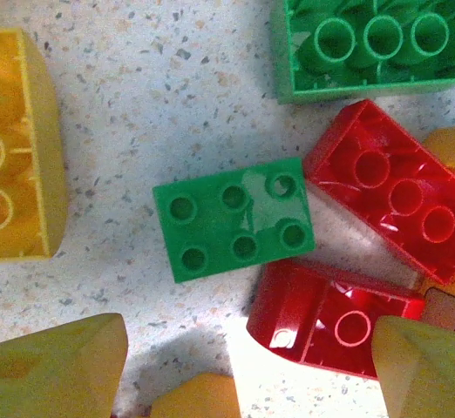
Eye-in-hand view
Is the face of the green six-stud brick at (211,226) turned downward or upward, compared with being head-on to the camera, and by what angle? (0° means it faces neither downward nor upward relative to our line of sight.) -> Downward by 12 deg.
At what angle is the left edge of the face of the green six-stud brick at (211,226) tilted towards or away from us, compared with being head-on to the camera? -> Towards us by 1 deg.
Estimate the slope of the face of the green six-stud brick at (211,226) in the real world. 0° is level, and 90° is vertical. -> 2 deg.
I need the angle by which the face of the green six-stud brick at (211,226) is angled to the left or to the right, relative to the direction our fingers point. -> To the right by 8 deg.
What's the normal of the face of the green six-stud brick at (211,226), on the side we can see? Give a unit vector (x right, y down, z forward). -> [0.07, 0.15, -0.99]
